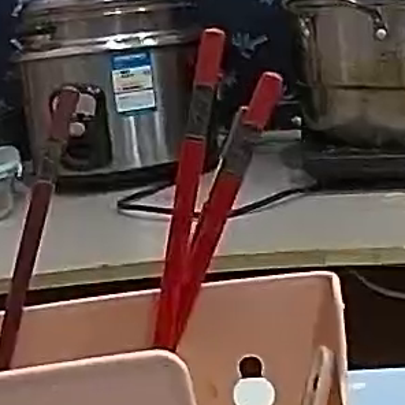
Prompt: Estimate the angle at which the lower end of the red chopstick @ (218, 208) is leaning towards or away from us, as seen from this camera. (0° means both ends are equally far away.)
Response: Towards by 2°.

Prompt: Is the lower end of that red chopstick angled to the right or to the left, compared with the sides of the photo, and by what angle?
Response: Left by 20°.

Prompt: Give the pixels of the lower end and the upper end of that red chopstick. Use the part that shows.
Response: (168, 347) and (269, 71)

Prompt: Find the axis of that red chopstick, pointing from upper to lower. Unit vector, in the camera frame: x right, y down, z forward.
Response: x=-0.33, y=0.94, z=-0.03

